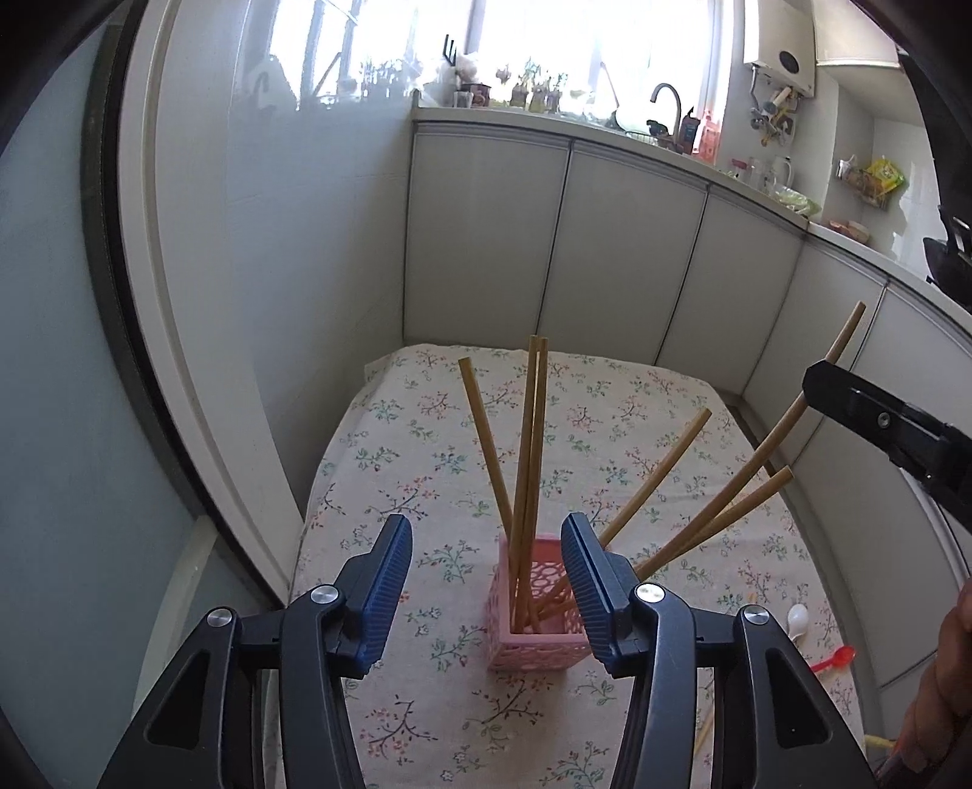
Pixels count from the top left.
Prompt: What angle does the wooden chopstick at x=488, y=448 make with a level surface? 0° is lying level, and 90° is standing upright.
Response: 52 degrees

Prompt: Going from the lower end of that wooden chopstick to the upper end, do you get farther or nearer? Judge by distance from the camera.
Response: nearer

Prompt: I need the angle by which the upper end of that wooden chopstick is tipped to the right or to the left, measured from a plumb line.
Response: to the left by 28 degrees

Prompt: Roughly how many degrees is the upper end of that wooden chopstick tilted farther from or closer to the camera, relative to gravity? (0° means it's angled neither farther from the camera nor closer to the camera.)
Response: farther from the camera by 29 degrees

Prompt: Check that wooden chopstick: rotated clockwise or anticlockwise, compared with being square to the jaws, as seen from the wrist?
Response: anticlockwise

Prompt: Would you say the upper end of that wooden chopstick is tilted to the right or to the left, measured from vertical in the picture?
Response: to the left

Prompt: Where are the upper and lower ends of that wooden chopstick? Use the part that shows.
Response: x=463, y=357 and x=512, y=539

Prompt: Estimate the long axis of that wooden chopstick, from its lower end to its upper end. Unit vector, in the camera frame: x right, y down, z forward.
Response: (-0.25, -0.96, -0.09)

